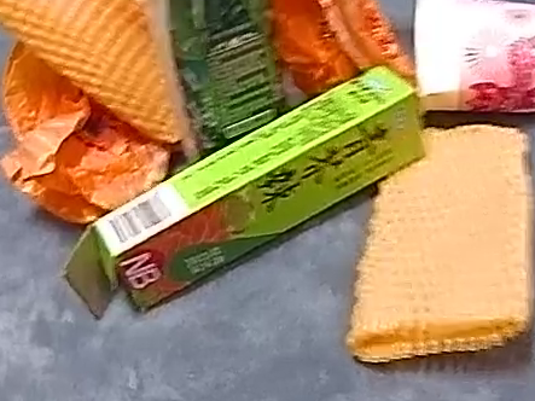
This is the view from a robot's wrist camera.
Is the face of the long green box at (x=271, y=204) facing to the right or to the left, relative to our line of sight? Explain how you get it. Normal (right, down, forward): (0.45, 0.55, -0.70)
Result: To the right
